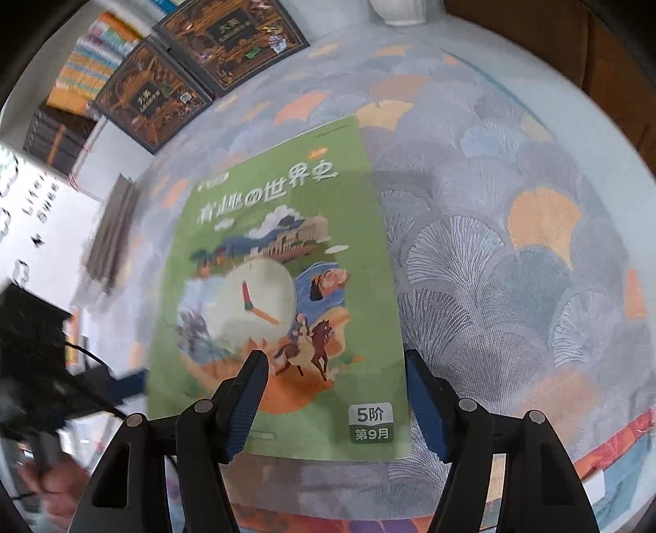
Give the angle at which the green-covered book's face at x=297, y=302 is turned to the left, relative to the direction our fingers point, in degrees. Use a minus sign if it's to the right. 21
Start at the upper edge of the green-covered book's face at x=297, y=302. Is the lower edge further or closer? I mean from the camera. closer
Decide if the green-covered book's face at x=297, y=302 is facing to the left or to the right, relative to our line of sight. to the left
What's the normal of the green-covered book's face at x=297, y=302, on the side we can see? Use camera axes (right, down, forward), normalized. x=-0.31, y=-0.38, z=-0.87
